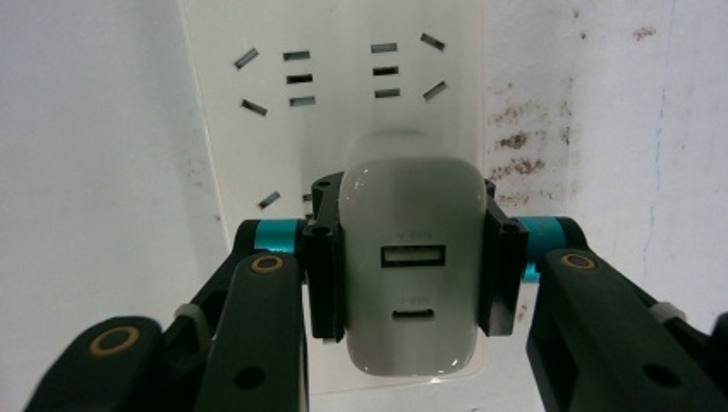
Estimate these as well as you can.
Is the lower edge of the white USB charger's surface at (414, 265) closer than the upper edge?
no
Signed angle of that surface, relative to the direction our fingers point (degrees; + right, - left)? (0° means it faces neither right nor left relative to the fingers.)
0
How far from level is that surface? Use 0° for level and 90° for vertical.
4°
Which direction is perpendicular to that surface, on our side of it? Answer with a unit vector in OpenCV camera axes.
(0.01, 0.22, -0.97)
